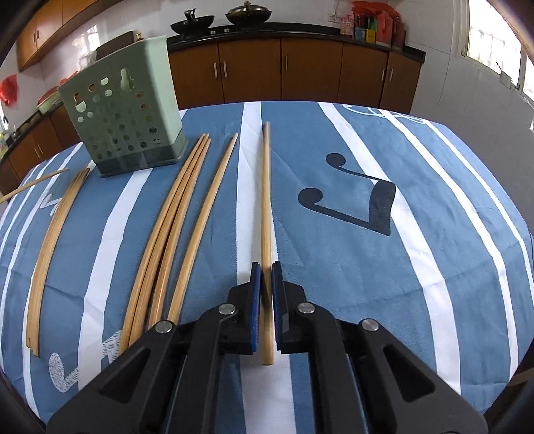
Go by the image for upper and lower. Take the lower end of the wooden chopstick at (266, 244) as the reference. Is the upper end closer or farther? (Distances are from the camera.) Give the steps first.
Ends: upper (266, 122); lower (266, 365)
Axis, lower to upper (right, down, forward): x=0.00, y=-0.79, z=0.62
Result: Farther
